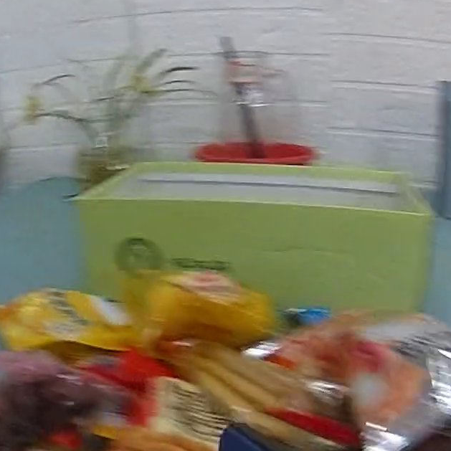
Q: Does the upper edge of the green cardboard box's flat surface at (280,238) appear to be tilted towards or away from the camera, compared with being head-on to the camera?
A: towards the camera
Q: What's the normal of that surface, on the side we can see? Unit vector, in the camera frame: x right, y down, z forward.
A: x=-0.17, y=0.23, z=-0.96
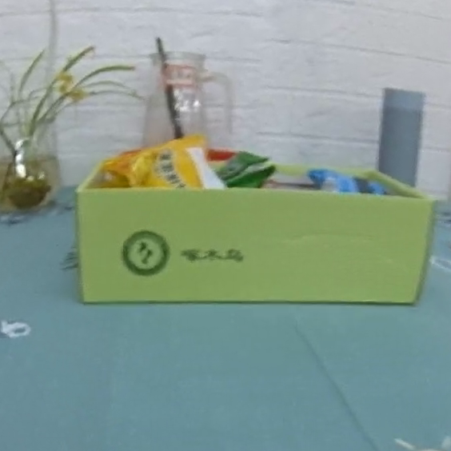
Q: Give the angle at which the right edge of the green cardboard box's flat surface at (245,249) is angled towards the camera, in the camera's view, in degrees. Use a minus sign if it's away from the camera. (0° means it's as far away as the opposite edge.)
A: -7
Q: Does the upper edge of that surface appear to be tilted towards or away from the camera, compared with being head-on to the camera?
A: towards the camera
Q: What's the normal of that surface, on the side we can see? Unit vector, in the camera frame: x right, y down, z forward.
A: x=0.09, y=0.23, z=-0.97
